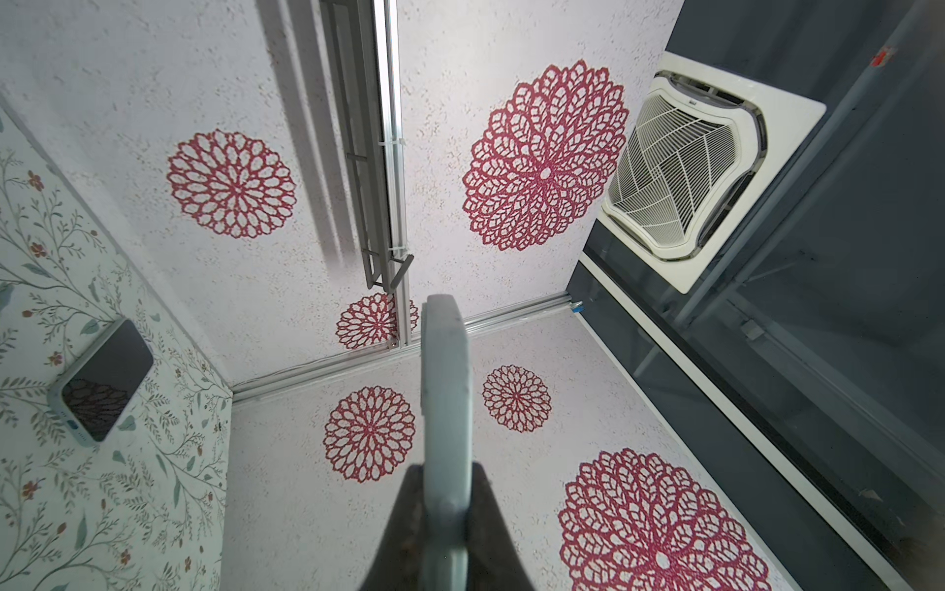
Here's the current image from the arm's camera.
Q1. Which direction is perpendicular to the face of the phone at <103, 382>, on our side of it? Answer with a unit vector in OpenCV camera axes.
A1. x=0.91, y=-0.24, z=0.33

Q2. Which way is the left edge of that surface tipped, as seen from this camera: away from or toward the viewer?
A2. Toward the viewer.

